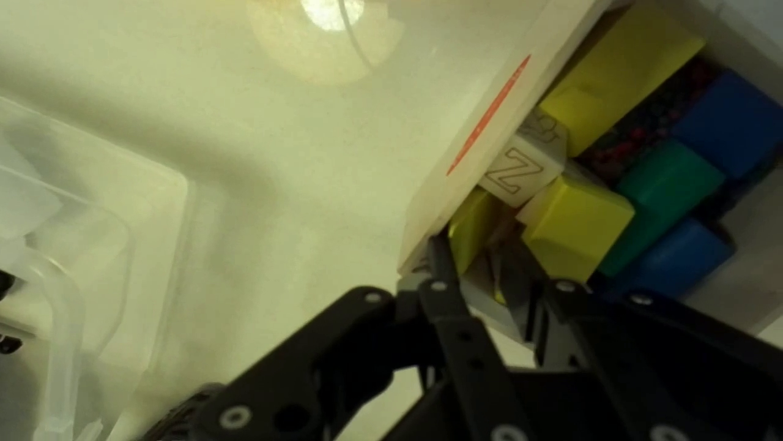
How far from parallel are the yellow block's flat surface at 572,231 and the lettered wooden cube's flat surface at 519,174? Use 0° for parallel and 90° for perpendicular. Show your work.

Normal (right, down, forward): x=-0.02, y=0.37, z=-0.93
Other normal: x=-0.18, y=0.59, z=-0.79
Result: 18°

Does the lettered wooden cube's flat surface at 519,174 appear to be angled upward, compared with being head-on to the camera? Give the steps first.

Normal (right, down, forward): x=-0.18, y=0.59, z=-0.79
Result: no

